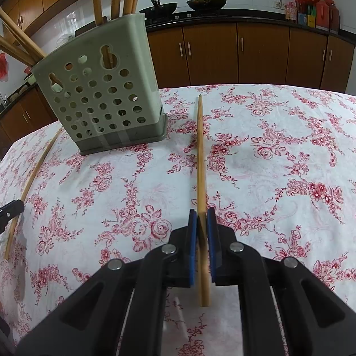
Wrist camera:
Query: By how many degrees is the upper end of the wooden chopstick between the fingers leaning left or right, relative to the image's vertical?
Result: 1 deg left.
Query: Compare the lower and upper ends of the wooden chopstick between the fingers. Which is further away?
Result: The upper end.
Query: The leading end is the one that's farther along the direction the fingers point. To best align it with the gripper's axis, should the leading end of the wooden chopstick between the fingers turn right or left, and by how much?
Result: Turn it 2 deg right.
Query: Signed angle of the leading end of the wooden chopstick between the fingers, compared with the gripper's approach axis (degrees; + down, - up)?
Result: -36
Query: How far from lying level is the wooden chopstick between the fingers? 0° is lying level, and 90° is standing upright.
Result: 1 deg.
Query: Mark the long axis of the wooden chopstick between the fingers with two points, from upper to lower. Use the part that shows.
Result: (199, 94) and (204, 306)
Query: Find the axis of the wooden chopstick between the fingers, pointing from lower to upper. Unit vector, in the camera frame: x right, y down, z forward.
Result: (0.06, -0.79, 0.60)
